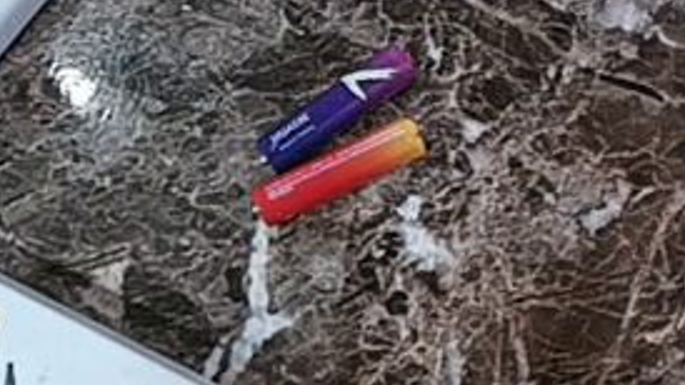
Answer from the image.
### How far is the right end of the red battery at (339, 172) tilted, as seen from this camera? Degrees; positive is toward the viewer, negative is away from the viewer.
-2

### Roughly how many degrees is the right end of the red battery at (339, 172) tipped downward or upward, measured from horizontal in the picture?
Upward by 25 degrees

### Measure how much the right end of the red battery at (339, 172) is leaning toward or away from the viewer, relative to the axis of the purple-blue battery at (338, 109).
Toward the viewer by 2 degrees

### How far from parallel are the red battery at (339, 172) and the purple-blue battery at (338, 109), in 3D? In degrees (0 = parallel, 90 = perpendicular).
11 degrees

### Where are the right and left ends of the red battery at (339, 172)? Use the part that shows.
(421, 134) and (257, 211)

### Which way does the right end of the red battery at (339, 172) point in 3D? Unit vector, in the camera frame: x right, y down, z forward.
x=0.91, y=-0.42, z=0.03

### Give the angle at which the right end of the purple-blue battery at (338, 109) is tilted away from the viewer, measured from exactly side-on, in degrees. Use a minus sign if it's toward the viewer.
7

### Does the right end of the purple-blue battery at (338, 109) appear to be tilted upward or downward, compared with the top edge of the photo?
Upward

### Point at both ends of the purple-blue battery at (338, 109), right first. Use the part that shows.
(409, 56) and (267, 162)

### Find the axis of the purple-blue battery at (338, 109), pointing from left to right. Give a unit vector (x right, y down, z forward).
x=0.81, y=-0.58, z=0.07

